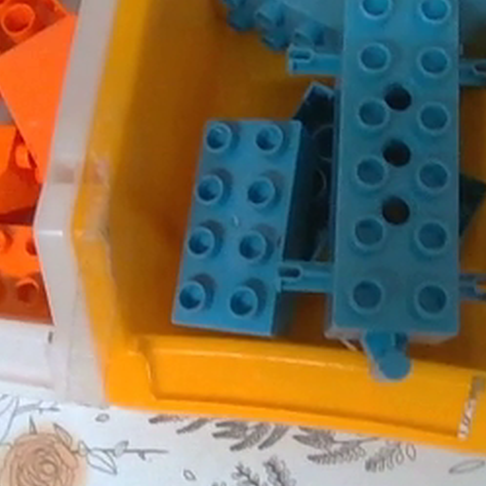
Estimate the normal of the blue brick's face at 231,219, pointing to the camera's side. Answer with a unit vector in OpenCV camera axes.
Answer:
x=-0.31, y=-0.25, z=-0.92
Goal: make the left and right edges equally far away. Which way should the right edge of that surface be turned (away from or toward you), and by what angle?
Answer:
turn it 20° away from me
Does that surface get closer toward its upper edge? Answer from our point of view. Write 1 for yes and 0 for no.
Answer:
0
